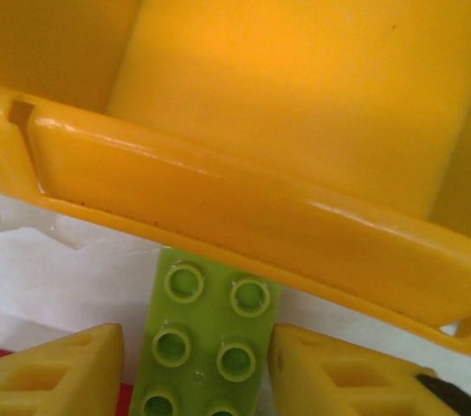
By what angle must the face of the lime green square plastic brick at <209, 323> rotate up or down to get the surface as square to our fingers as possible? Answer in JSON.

{"turn": "down", "degrees": 28}

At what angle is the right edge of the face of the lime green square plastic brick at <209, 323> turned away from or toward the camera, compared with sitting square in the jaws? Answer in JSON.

{"direction": "toward", "degrees": 4}

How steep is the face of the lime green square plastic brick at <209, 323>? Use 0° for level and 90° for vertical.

6 deg

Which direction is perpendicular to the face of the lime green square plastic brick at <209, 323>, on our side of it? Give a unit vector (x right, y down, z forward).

[0.06, -0.04, -1.00]

